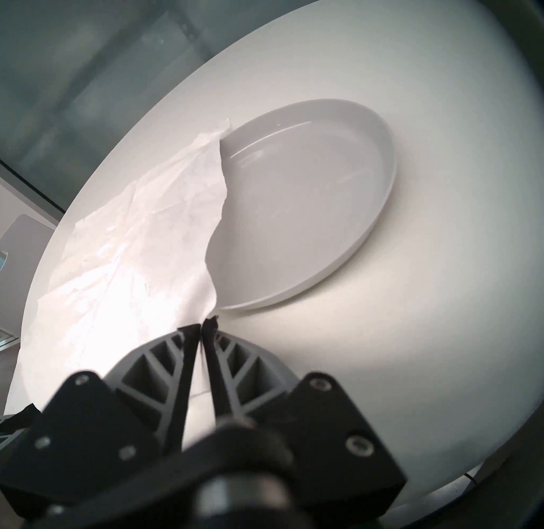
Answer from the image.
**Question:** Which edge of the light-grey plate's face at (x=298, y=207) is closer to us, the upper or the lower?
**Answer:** The lower edge

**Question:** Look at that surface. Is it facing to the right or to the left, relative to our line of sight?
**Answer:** To the left

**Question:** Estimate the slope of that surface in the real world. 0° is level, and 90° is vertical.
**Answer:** 2 deg

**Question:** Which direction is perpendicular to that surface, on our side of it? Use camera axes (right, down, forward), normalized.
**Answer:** (-0.42, -0.51, -0.75)

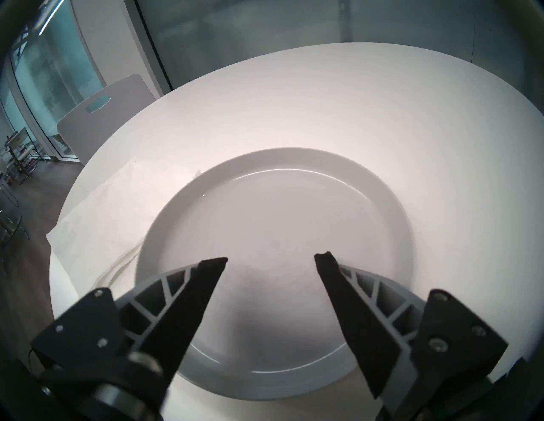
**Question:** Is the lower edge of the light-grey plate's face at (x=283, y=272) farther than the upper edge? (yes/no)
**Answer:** No

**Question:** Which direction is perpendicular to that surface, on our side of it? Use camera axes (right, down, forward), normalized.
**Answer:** (-0.20, -0.64, -0.74)

